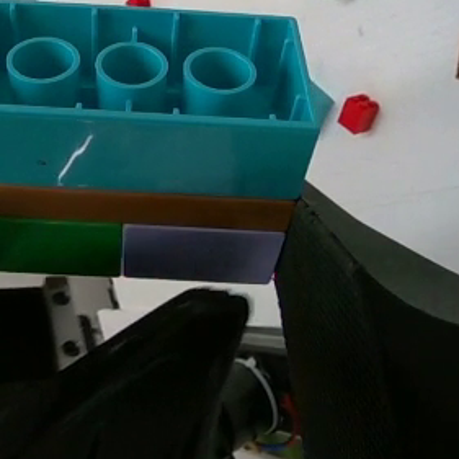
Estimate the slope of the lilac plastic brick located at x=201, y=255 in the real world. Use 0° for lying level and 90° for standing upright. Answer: 56 degrees
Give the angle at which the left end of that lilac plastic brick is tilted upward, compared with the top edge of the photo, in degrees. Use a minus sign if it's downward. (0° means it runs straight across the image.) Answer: 5
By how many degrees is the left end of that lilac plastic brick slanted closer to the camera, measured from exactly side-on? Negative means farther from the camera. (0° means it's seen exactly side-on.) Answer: 9
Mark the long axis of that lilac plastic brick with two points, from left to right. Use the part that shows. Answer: x=122, y=248 and x=282, y=263
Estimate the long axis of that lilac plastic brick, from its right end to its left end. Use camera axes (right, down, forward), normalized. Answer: (-0.98, -0.08, -0.20)
